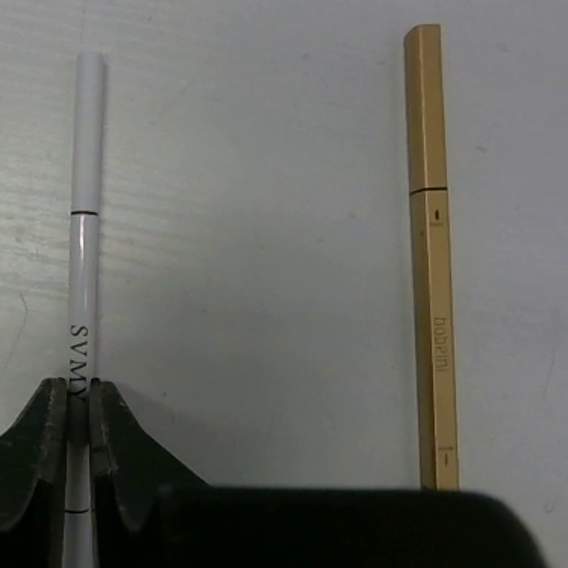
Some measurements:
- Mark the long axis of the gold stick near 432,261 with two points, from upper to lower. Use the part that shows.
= 425,24 and 437,488
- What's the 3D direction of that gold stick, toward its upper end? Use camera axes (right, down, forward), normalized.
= (-0.04, -1.00, 0.02)
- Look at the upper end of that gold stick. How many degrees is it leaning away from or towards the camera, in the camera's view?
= 3 degrees away from the camera
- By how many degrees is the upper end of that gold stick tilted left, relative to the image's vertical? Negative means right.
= 2
